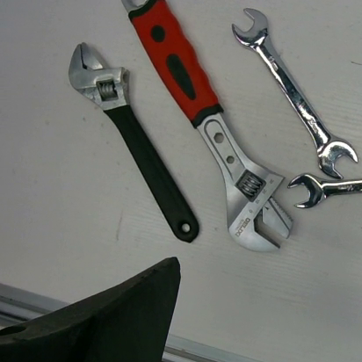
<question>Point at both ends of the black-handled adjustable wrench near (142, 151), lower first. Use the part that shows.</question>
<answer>(194, 240) and (80, 44)</answer>
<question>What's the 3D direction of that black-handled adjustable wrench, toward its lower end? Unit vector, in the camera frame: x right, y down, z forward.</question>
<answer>(0.48, 0.86, -0.16)</answer>
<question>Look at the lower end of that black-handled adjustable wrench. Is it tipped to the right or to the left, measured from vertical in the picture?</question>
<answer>To the right</answer>
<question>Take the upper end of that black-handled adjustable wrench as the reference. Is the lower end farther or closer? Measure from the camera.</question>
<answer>Closer</answer>
